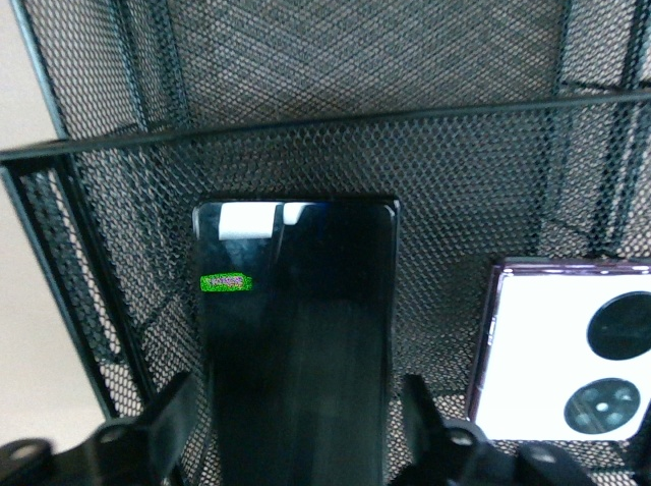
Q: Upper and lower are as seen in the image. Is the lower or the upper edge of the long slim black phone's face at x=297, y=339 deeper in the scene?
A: The lower edge
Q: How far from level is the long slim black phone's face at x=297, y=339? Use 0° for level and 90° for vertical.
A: 0 degrees
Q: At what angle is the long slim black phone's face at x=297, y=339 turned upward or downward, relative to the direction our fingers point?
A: 15 degrees downward
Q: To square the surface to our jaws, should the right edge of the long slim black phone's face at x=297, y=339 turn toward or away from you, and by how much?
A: Turn it 1 degree toward me
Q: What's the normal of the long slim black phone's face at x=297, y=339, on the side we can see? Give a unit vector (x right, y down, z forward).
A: x=0.03, y=0.38, z=-0.93
